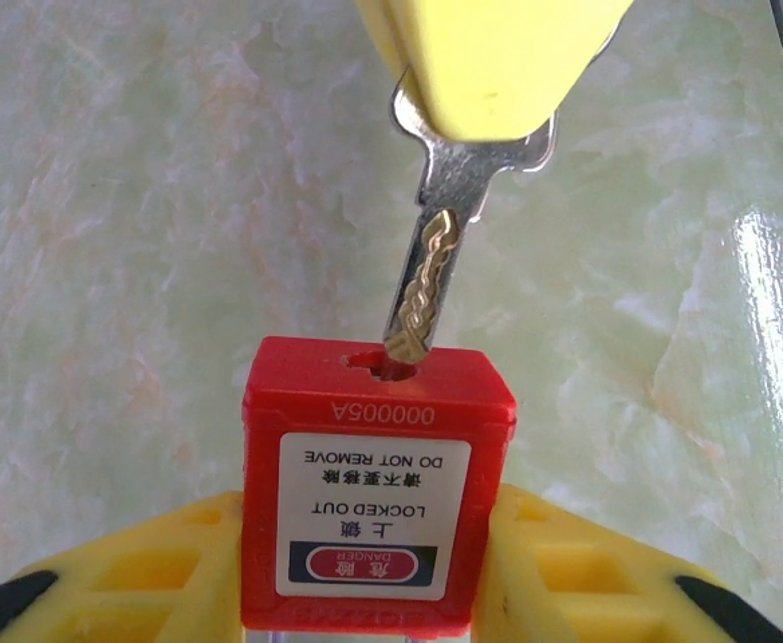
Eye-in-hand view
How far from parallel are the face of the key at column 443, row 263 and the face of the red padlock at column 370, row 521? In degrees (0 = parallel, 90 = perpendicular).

14 degrees.

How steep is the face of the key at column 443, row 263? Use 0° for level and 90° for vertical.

34 degrees.

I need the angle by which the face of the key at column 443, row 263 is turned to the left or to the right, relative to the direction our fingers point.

Right by 3 degrees.

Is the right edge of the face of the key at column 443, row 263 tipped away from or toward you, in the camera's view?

Away.

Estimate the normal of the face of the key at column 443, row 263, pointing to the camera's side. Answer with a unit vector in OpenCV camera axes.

x=0.11, y=0.13, z=-0.99

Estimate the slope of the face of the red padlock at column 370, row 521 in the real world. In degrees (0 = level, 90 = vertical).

44 degrees.

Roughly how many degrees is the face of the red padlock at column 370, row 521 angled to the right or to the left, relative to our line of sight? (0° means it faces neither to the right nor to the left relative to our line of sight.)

Right by 5 degrees.

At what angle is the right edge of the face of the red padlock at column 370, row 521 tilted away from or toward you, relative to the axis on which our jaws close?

Away by 3 degrees.

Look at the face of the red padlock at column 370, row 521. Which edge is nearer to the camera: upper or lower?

Upper.

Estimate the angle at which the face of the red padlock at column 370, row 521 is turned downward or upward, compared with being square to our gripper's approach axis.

Up by 7 degrees.

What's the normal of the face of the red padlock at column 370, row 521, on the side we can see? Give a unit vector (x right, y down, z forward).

x=0.10, y=0.37, z=-0.92

